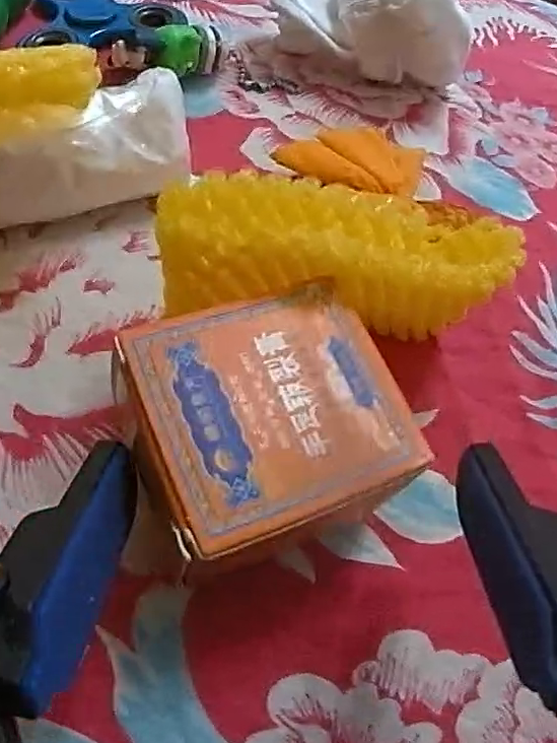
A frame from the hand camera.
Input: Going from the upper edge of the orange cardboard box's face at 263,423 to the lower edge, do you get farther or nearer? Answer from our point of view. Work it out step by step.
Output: Normal (right, down, forward): [0.19, -0.43, -0.88]
Result: Nearer
